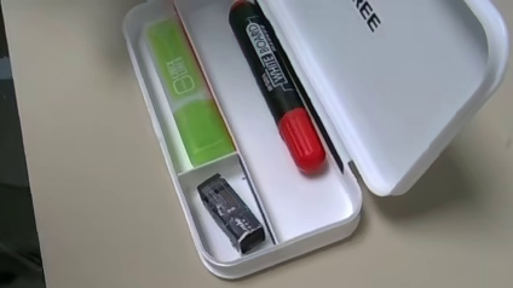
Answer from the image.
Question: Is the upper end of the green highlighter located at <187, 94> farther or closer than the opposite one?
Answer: Farther.

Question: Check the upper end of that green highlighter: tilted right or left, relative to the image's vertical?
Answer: Left.

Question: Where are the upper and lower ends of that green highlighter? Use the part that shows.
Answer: <158, 22> and <214, 159>

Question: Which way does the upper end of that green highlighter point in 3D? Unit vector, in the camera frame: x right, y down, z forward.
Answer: [-0.36, -0.75, 0.55]

